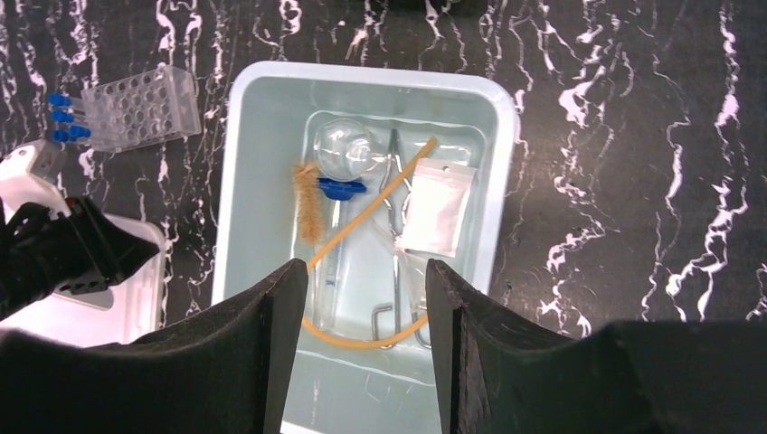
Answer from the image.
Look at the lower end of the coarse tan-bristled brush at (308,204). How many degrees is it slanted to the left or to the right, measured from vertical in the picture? Right by 7 deg.
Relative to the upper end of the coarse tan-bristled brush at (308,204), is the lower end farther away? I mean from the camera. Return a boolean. True
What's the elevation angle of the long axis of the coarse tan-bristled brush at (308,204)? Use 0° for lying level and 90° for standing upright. 19 deg.
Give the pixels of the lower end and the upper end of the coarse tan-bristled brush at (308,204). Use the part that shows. (313,245) and (303,163)
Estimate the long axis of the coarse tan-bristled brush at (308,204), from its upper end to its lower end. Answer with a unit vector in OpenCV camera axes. [0.04, 0.92, 0.39]
